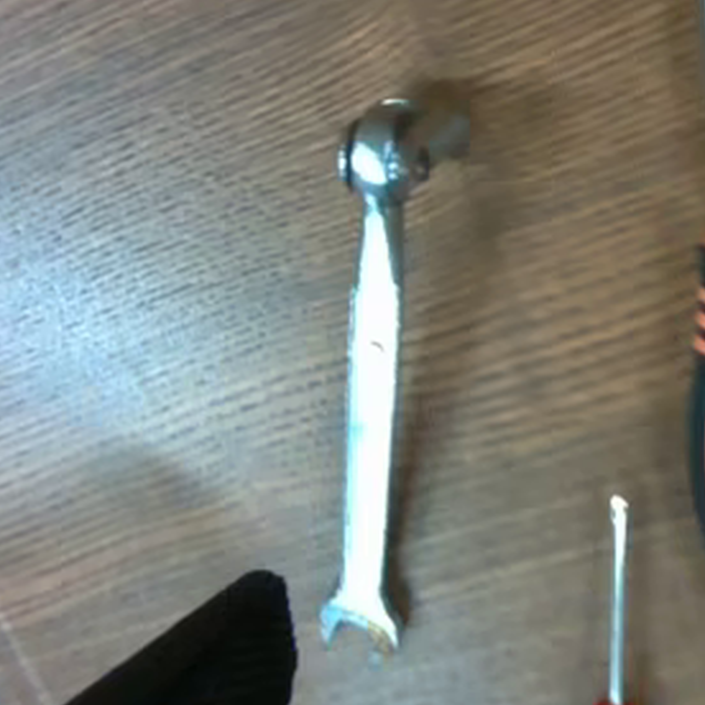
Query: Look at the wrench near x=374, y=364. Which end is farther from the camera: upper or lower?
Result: Lower
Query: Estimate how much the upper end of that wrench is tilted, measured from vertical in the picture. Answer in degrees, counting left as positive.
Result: -3
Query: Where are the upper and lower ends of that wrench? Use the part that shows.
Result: x=387, y=88 and x=362, y=652
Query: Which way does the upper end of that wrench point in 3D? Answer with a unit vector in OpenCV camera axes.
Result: [0.02, -0.86, -0.51]
